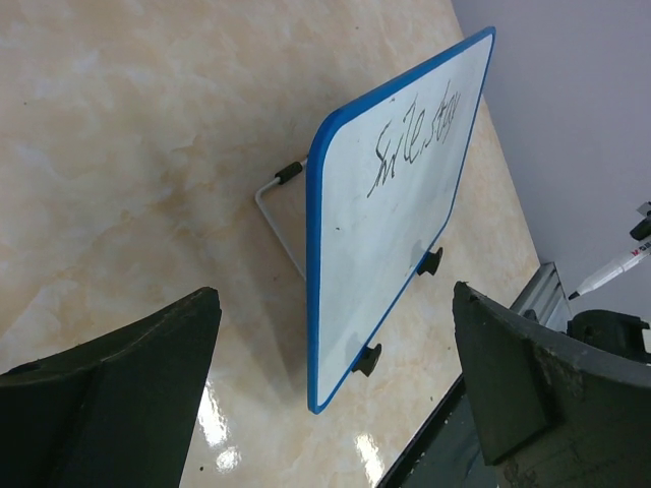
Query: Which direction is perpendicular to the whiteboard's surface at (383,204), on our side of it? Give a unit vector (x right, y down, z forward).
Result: x=0.85, y=0.34, z=-0.40
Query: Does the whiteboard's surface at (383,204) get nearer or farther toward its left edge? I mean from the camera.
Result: nearer
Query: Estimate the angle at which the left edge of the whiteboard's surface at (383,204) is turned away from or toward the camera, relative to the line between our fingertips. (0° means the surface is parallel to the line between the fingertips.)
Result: toward by 60 degrees
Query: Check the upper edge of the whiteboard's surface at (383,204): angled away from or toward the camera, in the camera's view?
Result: toward
